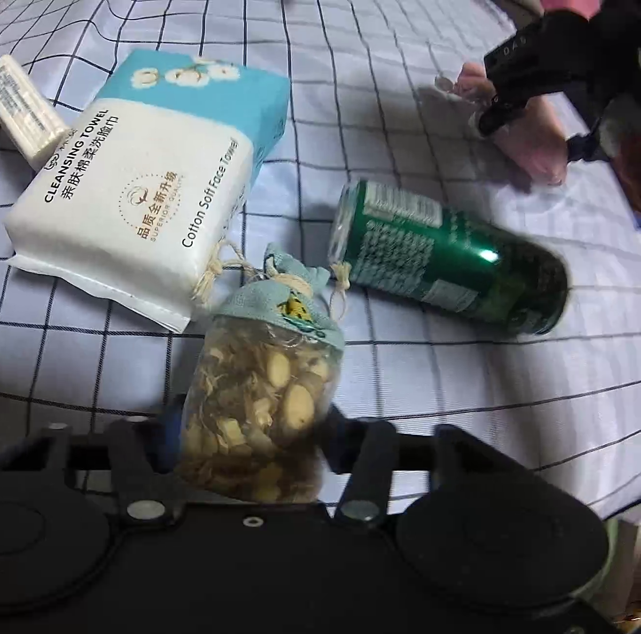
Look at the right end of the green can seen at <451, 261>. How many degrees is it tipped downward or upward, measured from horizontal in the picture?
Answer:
22 degrees down
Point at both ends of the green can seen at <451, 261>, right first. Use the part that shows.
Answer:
<564, 312> and <333, 220>
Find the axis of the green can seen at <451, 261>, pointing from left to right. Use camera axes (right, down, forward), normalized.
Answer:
x=0.95, y=0.30, z=0.06
